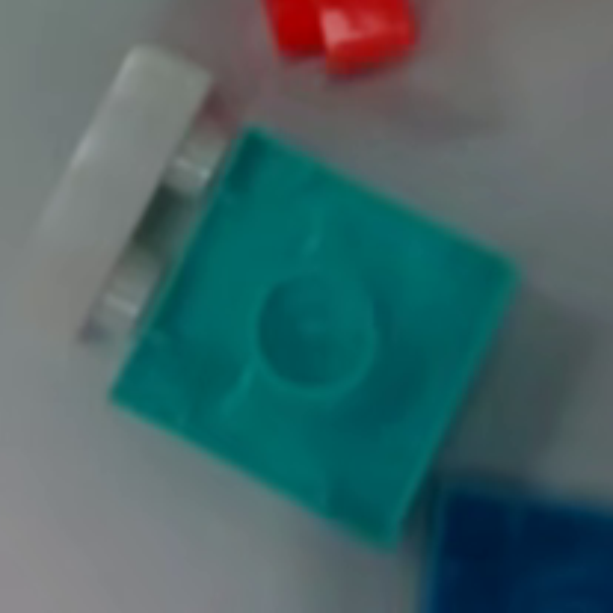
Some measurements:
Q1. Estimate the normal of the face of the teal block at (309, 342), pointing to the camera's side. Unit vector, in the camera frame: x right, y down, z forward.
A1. x=0.05, y=0.02, z=-1.00

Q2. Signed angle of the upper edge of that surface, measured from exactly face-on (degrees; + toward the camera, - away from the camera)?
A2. 2

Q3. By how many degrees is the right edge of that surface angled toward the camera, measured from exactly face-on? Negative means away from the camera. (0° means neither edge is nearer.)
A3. -3

